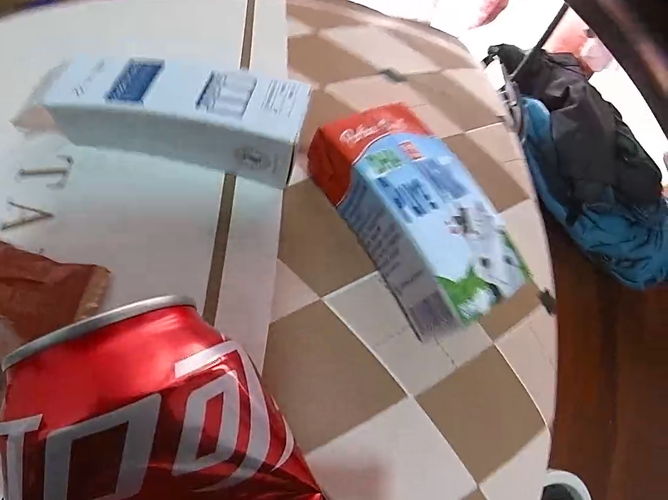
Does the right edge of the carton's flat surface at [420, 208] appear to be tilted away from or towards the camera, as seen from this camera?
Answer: Away.
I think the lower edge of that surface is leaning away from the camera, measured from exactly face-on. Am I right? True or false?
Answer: False.
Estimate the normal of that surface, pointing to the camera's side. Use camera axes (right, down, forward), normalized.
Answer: x=0.25, y=-0.41, z=-0.88
